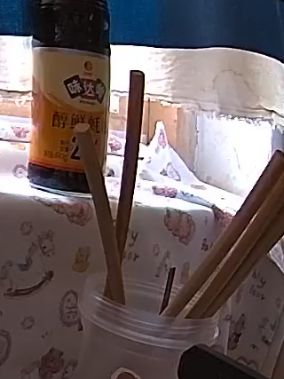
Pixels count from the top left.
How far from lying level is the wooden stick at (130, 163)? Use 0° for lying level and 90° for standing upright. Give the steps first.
Ends: lower (117, 257); upper (136, 69)
Axis, upper to lower (right, down, forward): x=-0.16, y=0.87, z=0.47
Up: x=0.13, y=-0.99, z=-0.07
Result: 66 deg
